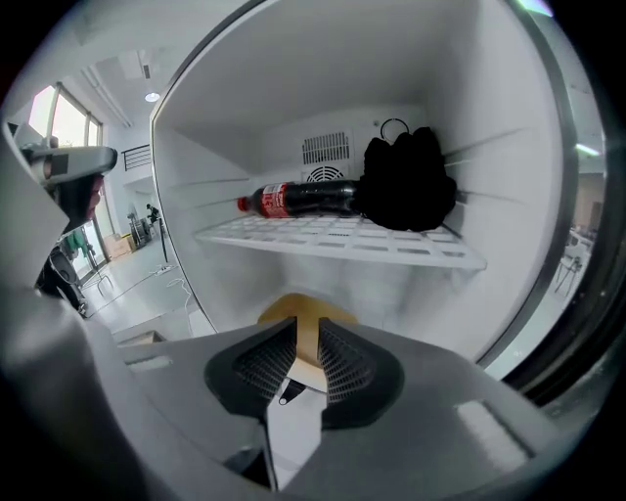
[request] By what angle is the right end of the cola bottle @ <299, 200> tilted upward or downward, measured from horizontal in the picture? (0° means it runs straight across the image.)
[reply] upward by 3 degrees
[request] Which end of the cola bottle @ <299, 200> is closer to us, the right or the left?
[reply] the right end
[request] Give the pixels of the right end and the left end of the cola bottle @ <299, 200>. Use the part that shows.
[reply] <360, 199> and <237, 204>
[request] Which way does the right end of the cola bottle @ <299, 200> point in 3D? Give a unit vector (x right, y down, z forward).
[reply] (0.95, 0.08, -0.30)
